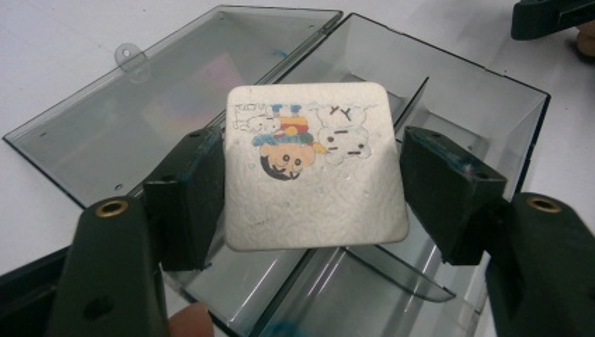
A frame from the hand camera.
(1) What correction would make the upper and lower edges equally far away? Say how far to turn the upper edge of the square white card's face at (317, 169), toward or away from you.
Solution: turn it toward me by 21°
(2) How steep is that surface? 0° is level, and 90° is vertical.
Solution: 12°
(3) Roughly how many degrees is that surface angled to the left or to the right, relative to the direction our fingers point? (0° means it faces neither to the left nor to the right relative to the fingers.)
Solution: right by 1°
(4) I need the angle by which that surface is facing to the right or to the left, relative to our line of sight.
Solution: right by 5°
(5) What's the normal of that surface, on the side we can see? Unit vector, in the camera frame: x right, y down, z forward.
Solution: x=0.01, y=-0.35, z=-0.94
